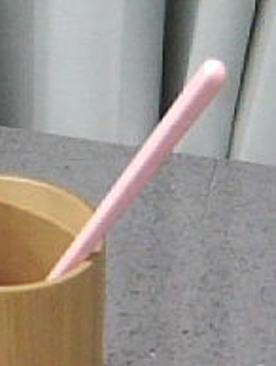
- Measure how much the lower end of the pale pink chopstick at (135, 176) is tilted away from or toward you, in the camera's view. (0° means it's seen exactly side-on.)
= 39 degrees away
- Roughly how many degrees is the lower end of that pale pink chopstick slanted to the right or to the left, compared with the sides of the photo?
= 37 degrees left
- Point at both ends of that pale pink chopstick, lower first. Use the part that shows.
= (54, 283) and (221, 62)
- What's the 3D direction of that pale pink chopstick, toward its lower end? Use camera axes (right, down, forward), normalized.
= x=-0.49, y=0.61, z=0.62
